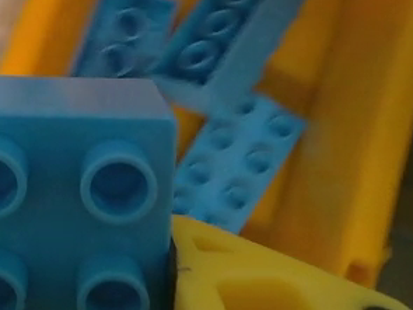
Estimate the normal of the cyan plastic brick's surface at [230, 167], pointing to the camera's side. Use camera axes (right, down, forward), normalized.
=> x=0.11, y=0.06, z=-0.99
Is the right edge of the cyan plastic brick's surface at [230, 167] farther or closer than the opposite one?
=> farther
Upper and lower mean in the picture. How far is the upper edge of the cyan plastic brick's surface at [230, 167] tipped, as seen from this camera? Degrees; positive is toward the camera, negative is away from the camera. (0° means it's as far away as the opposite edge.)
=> 5
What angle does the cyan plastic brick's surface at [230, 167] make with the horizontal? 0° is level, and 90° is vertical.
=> 1°
